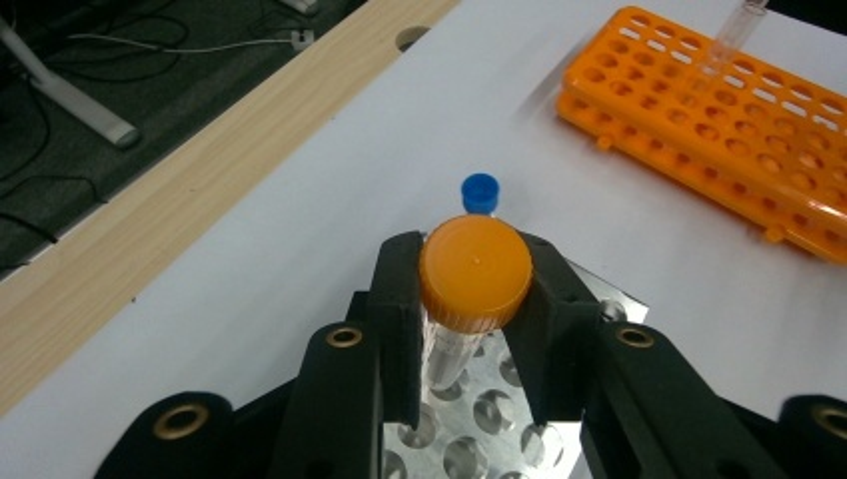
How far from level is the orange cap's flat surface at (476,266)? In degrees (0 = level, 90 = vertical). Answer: 4 degrees.
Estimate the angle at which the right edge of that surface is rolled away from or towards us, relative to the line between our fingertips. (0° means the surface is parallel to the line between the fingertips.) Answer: Towards by 2 degrees.
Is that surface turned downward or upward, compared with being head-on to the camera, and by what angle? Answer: Up by 25 degrees.
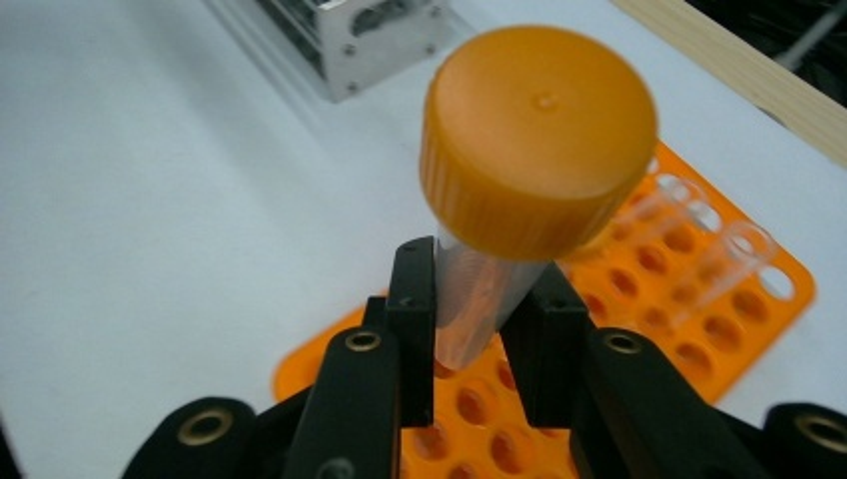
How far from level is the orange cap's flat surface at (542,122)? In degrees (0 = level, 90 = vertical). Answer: 6 degrees.
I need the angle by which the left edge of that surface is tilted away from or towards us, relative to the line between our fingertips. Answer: 0 degrees.
